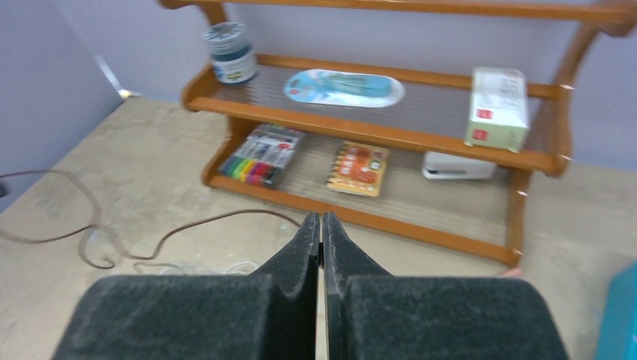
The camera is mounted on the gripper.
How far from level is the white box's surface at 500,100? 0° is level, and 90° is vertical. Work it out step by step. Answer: Normal (right, down, forward): (-0.12, -0.66, -0.74)
Up: (-0.13, -0.63, -0.76)
Result: 2°
